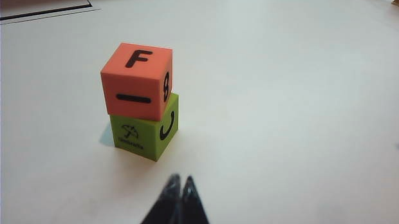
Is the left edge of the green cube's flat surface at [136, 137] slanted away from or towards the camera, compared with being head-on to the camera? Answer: away
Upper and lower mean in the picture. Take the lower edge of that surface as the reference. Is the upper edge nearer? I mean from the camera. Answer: yes
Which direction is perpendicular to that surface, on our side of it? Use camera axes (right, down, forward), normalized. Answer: x=-0.38, y=0.62, z=-0.68
